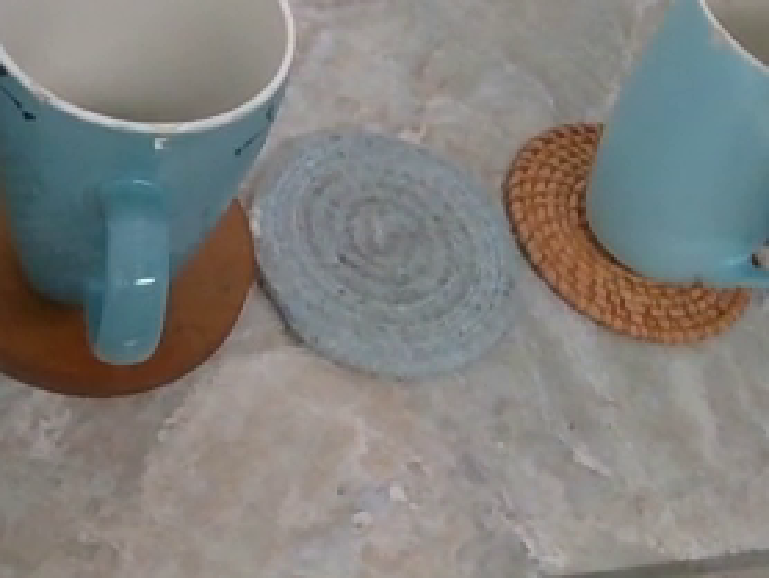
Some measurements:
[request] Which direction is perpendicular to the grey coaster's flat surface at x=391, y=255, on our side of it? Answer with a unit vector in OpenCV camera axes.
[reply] x=0.33, y=-0.55, z=-0.77
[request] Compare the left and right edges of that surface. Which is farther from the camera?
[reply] The right edge
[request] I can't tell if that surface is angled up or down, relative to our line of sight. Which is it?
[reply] Up
